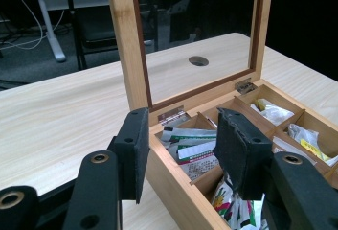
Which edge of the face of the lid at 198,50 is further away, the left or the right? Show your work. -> Normal (right, down, forward): [0.58, 0.35, -0.73]
Result: right
